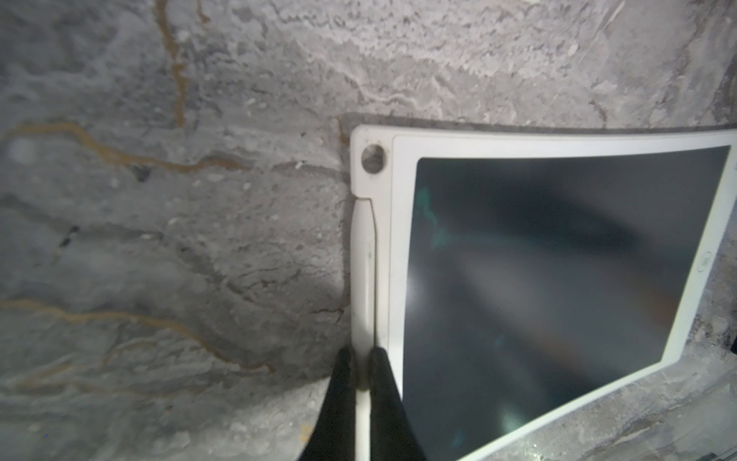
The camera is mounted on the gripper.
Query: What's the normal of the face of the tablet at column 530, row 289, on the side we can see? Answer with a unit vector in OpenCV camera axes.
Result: x=0.33, y=0.30, z=-0.89
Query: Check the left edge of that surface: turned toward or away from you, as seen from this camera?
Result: toward me
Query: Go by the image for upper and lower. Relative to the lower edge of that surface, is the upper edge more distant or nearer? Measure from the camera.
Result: nearer
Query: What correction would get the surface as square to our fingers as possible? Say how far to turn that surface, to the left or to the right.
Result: turn it to the left by 19°
